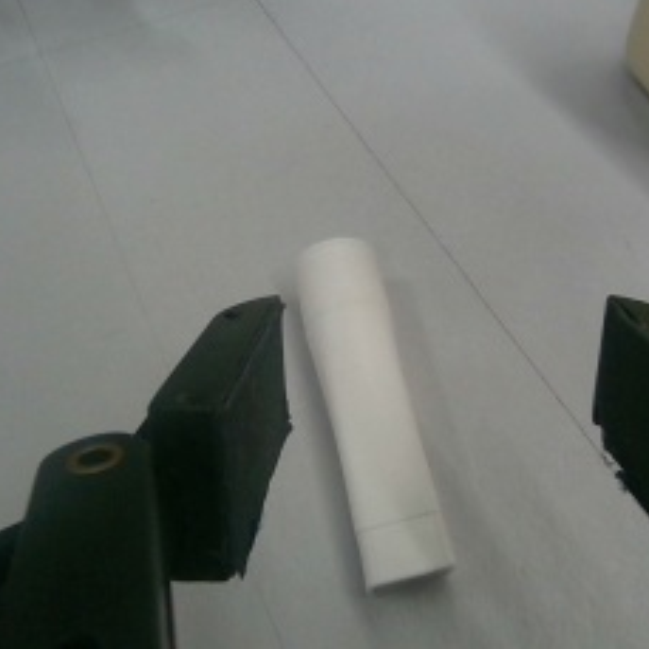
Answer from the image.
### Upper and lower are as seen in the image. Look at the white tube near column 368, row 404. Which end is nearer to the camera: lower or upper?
The lower end

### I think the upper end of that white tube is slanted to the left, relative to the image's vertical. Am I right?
Yes

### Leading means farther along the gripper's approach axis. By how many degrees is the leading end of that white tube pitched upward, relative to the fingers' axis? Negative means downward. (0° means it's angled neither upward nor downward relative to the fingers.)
41

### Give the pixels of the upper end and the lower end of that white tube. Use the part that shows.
column 323, row 241 and column 417, row 578

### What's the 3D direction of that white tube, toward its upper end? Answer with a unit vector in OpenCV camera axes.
[-0.22, -0.84, 0.50]

